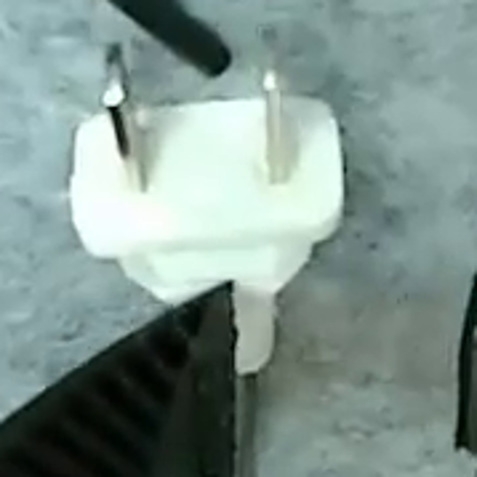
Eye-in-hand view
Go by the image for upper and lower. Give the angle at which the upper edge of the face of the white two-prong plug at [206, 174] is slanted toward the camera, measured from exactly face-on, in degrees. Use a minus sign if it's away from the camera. -4
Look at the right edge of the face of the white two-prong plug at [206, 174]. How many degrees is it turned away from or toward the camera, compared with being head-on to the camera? 4 degrees toward
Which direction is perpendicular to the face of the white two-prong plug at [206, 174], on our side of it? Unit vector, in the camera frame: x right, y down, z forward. [-0.04, -0.02, -1.00]
